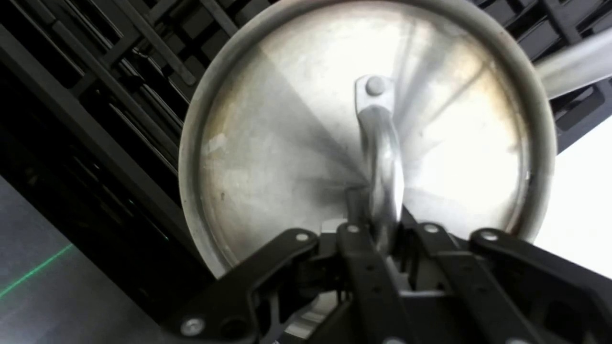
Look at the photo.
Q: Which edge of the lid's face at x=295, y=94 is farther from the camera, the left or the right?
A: left
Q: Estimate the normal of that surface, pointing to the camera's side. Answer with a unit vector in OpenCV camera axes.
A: x=-0.12, y=0.06, z=-0.99
